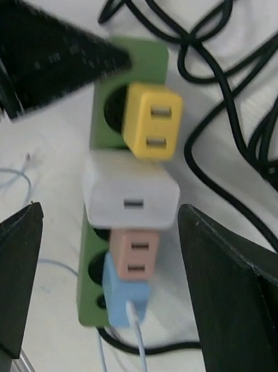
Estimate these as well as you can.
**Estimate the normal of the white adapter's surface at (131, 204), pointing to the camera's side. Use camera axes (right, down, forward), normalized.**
(0.16, 0.39, -0.91)

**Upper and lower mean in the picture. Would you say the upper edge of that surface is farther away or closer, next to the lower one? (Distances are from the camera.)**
Closer.

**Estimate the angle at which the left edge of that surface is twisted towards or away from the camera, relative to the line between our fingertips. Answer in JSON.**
{"direction": "towards", "degrees": 5}

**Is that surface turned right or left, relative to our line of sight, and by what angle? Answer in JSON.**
{"direction": "right", "degrees": 9}

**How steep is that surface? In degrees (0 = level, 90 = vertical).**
43°.

